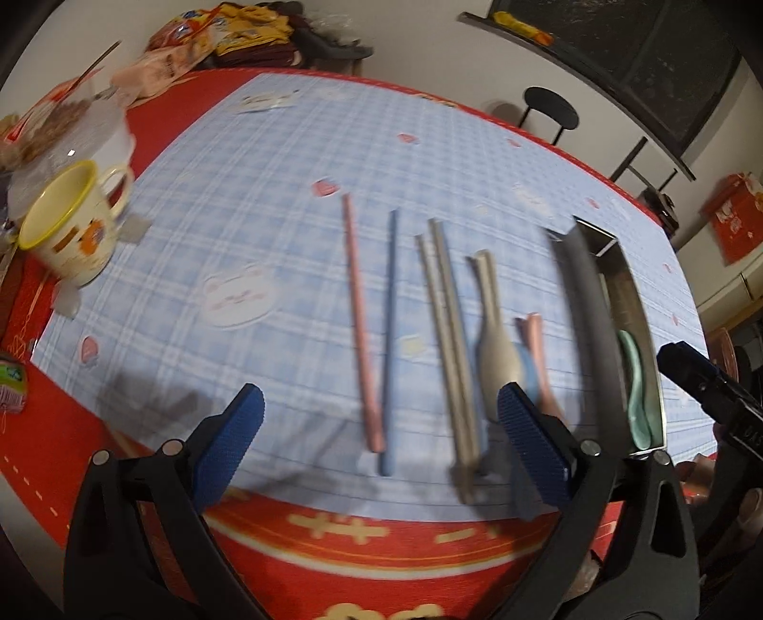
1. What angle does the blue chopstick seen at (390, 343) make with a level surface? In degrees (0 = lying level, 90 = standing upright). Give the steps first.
Ends: lower (386, 476); upper (393, 209)
Axis, upper to lower (right, down, forward): x=-0.04, y=0.89, z=-0.46
Up: x=0.20, y=-0.44, z=-0.88
Result: 0 deg
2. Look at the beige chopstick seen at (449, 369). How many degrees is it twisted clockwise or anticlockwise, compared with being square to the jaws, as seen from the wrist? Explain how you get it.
Ends: upper (419, 234); lower (469, 503)
Axis, lower to upper (right, down, forward): x=-0.11, y=-0.90, z=0.43
Fingers: x=-0.01, y=-0.28, z=0.96
Result: anticlockwise by 9 deg
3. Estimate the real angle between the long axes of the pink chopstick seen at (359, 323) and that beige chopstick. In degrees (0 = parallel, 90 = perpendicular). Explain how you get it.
Ends: lower (375, 453); upper (346, 193)
Axis, upper to lower (right, down, forward): x=0.13, y=0.89, z=-0.43
Other ends: upper (419, 234); lower (469, 503)
Other axis, lower to upper: x=-0.11, y=-0.90, z=0.43
Result: 1 deg
